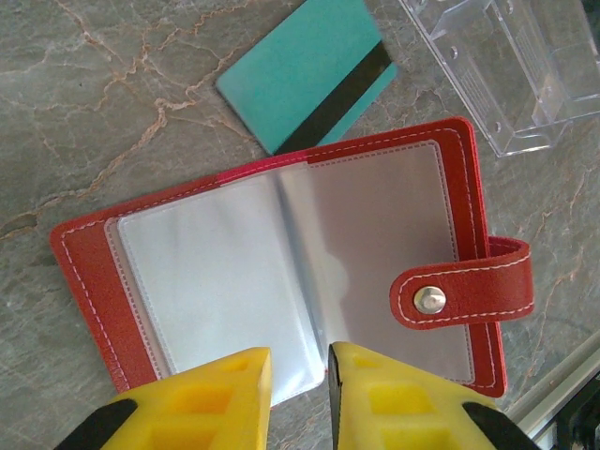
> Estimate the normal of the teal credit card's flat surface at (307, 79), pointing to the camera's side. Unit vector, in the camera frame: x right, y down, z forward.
(0.54, 0.09, -0.84)
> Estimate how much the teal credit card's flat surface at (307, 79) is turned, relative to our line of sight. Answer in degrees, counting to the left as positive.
-35
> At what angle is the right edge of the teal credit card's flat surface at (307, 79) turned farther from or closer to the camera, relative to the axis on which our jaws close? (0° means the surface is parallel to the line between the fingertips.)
33 degrees farther from the camera.
